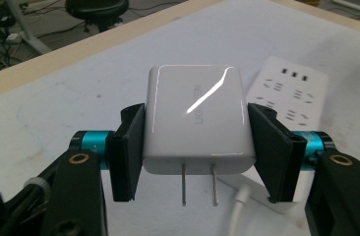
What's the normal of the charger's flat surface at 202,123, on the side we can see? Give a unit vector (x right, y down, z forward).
x=0.02, y=-0.50, z=-0.87
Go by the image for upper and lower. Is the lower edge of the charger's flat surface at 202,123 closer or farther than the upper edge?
Closer
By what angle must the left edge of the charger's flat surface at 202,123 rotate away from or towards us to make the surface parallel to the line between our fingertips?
0 degrees
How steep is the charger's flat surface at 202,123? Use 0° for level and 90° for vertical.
11 degrees
